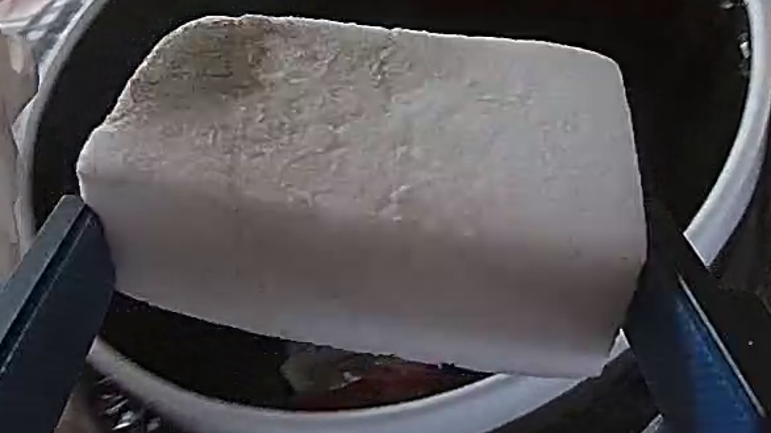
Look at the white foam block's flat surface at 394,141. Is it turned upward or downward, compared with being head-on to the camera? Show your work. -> Normal (right, down, forward): x=-0.02, y=-0.60, z=-0.80
Result: upward
